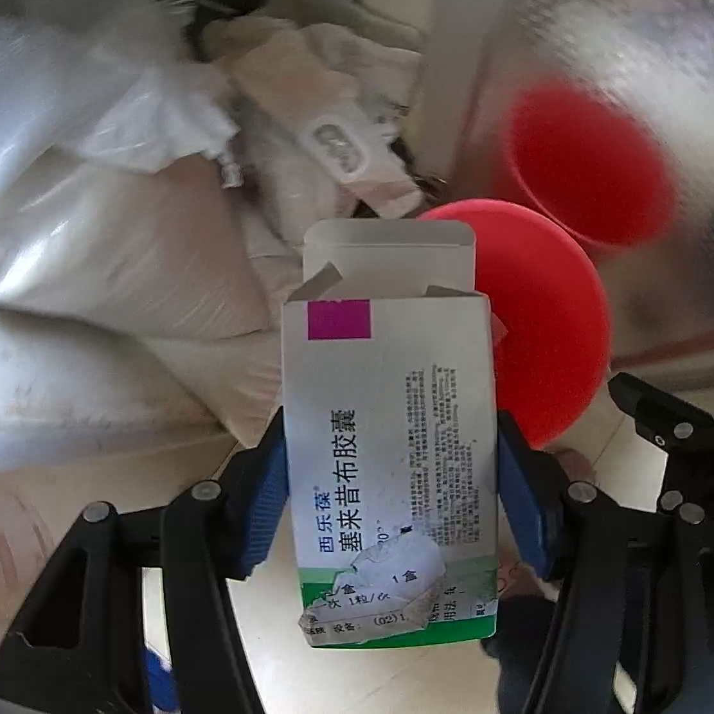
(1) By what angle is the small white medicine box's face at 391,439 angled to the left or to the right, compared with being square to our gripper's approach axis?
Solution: 4° to the right
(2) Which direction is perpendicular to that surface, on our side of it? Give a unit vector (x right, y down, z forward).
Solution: (-0.01, -0.10, -0.99)
